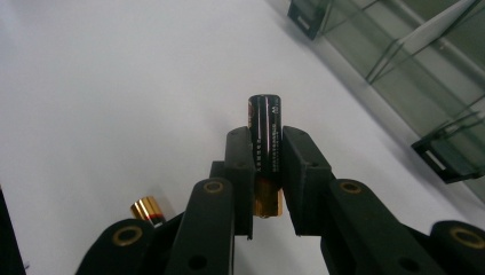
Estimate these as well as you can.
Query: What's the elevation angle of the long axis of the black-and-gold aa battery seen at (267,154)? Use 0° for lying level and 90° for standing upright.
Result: 17 deg.
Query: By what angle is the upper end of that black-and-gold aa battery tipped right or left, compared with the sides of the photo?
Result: 0 deg.
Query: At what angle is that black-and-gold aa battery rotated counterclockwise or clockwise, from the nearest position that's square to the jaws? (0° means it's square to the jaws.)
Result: Counterclockwise by 1 deg.
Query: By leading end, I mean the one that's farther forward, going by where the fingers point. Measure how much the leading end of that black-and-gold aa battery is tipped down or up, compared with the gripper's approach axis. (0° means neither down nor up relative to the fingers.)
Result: Up by 72 deg.
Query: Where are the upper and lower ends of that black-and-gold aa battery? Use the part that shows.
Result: (267,94) and (267,217)
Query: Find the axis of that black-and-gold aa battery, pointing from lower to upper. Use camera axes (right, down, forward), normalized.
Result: [-0.01, -1.00, 0.00]
